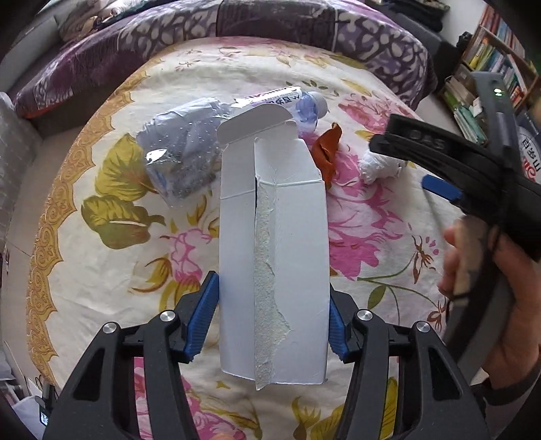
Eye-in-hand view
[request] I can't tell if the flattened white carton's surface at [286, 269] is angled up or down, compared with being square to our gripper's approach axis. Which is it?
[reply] Up.
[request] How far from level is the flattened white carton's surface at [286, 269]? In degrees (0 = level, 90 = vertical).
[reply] 14°.
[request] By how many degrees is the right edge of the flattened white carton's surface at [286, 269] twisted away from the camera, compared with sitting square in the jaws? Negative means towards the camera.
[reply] -12
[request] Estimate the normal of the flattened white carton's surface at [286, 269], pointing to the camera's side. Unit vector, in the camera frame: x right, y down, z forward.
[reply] x=-0.17, y=-0.28, z=-0.94
